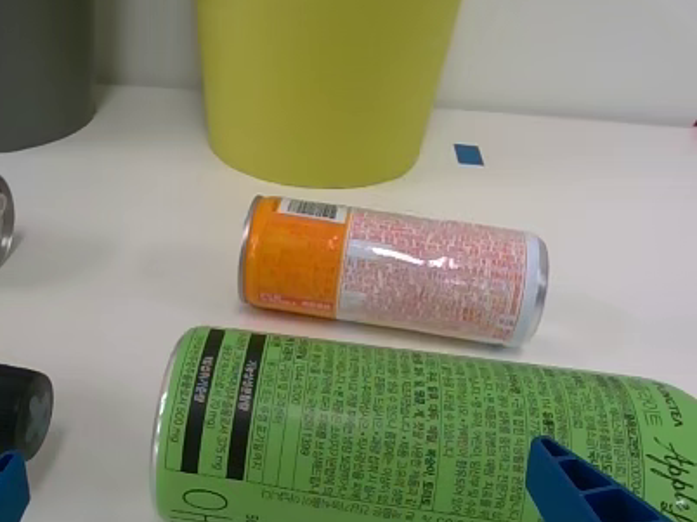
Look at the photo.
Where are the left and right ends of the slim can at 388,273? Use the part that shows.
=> 240,253 and 545,294
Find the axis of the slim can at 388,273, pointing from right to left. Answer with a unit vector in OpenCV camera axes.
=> x=-0.99, y=-0.13, z=0.04
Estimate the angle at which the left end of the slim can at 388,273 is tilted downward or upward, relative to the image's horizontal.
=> Up by 8 degrees
